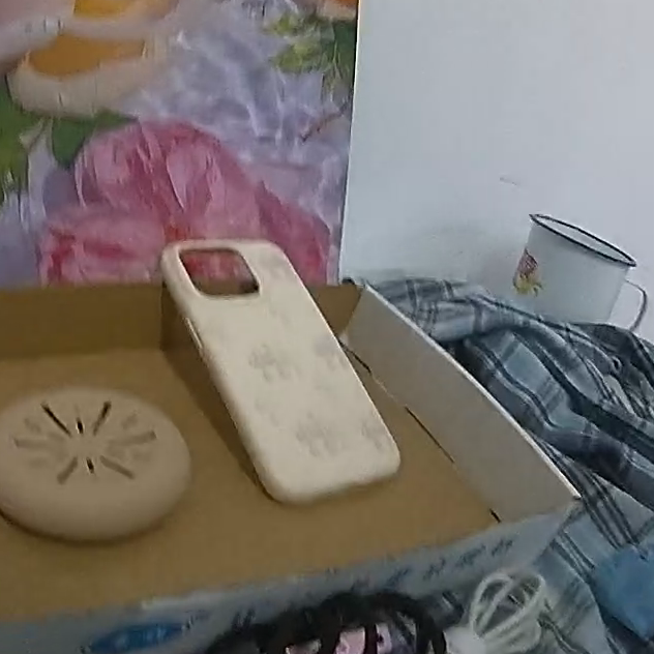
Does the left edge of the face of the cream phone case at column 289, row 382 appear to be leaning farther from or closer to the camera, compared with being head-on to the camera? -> Closer to the camera.
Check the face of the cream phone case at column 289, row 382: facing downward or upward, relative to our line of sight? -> Upward.
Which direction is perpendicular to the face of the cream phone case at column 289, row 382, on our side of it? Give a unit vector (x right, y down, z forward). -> x=0.44, y=-0.65, z=-0.62
